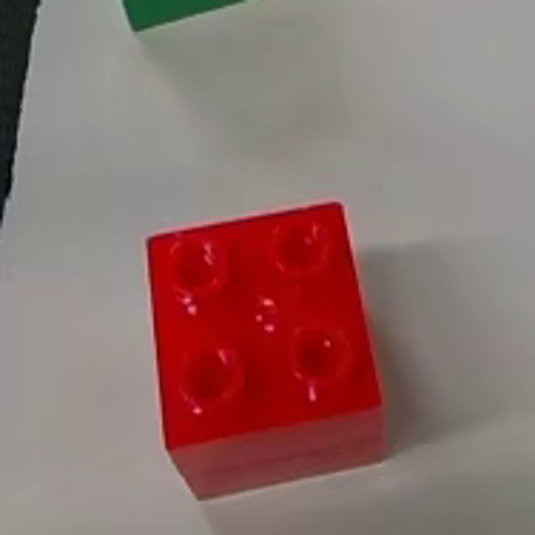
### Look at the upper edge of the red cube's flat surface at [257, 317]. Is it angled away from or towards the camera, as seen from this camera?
Away from the camera

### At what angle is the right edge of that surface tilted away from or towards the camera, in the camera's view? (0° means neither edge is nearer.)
6 degrees towards the camera

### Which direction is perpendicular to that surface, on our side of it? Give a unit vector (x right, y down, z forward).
[-0.09, -0.37, -0.92]

